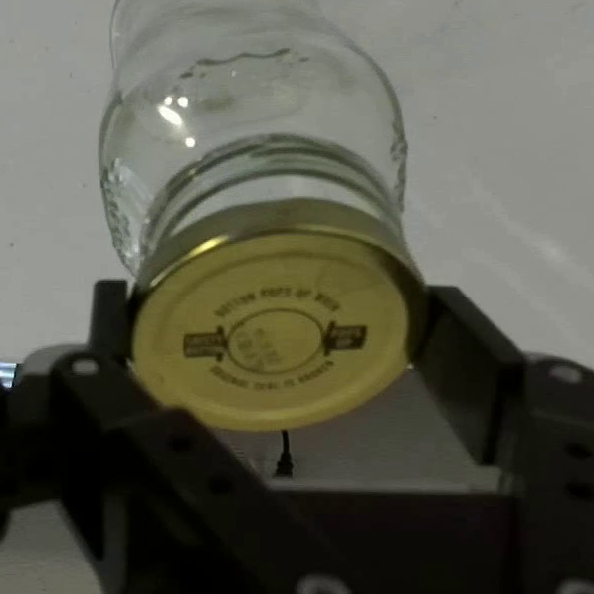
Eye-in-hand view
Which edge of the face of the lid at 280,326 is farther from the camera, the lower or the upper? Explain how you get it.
Normal (right, down, forward): [0.21, 0.58, -0.79]
Result: the lower edge

